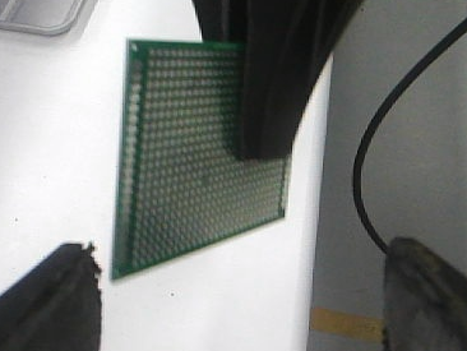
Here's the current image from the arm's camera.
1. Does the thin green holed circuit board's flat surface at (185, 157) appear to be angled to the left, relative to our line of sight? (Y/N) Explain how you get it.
Normal (right, down, forward): x=0.78, y=0.24, z=-0.58
Result: N
